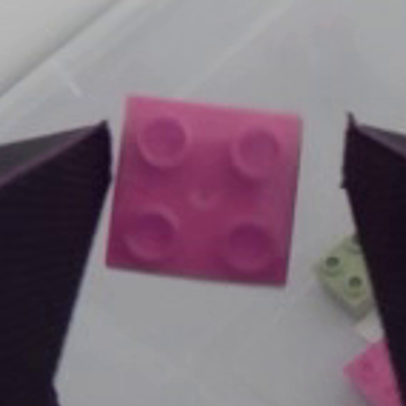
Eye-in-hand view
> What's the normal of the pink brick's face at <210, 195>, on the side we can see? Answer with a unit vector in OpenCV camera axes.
x=-0.03, y=0.14, z=-0.99
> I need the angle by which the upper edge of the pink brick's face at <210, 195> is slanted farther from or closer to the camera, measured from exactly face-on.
closer by 7°
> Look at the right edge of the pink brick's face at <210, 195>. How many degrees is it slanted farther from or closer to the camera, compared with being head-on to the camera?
closer by 1°
